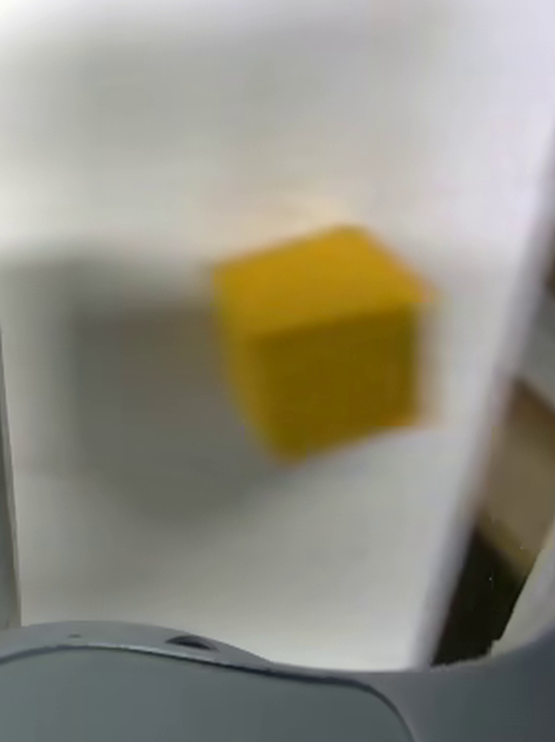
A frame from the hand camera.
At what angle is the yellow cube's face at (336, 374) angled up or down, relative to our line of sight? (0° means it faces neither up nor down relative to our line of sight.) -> 33° down
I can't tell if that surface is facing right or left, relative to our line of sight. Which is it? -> right
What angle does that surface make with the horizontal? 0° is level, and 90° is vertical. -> 3°
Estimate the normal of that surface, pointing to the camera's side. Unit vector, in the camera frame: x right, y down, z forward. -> (0.32, 0.50, -0.81)
